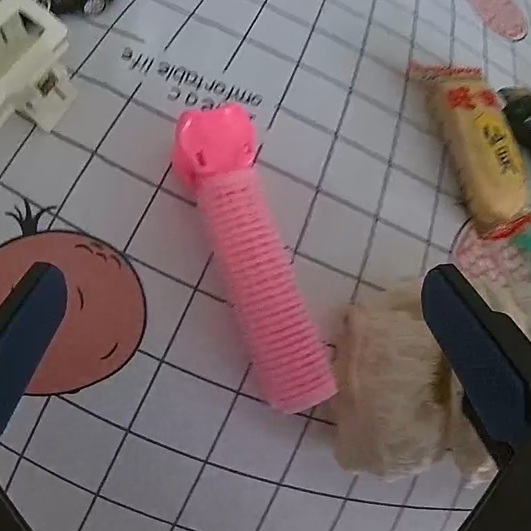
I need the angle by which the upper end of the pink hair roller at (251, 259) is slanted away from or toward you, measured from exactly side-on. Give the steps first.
Ends: upper (200, 106); lower (304, 410)
Axis, lower to upper (right, down, forward): (-0.32, -0.95, 0.03)
Result: 3° away from me
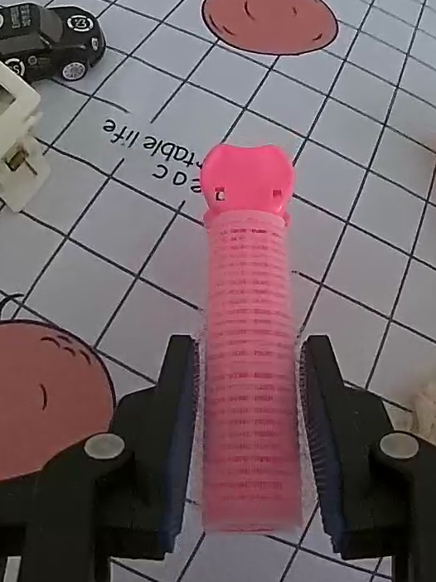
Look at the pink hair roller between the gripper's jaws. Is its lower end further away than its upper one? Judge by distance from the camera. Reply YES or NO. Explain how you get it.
Ends: lower (257, 533); upper (243, 143)
Axis, upper to lower (right, down, forward): (0.01, 0.92, -0.38)
Result: NO
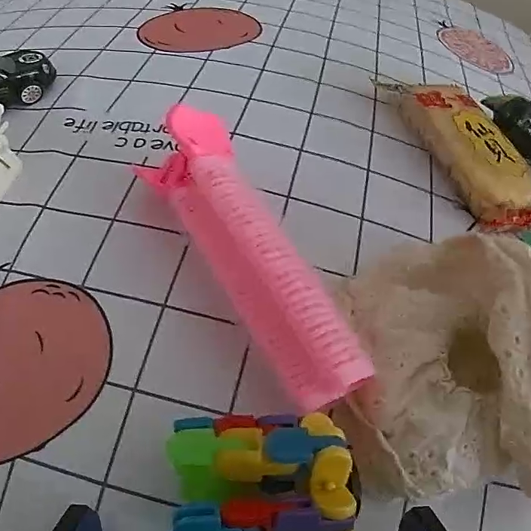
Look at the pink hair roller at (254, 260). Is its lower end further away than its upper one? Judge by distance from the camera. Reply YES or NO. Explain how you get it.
Ends: lower (344, 412); upper (159, 113)
Axis, upper to lower (right, down, forward): (0.47, 0.78, -0.42)
Result: NO
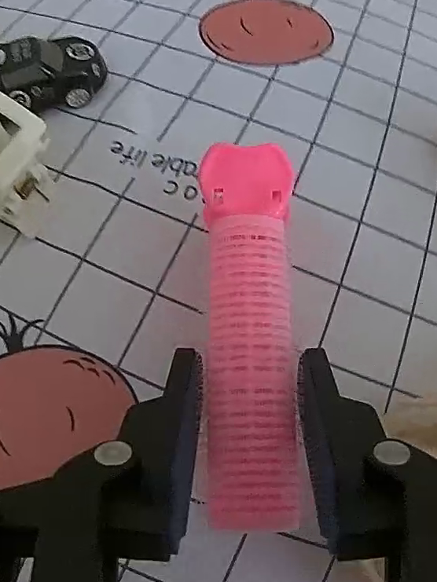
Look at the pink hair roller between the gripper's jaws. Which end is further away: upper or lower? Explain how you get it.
Ends: upper (244, 142); lower (257, 532)
Axis, lower to upper (right, down, forward): (-0.01, -0.95, 0.30)
Result: The upper end
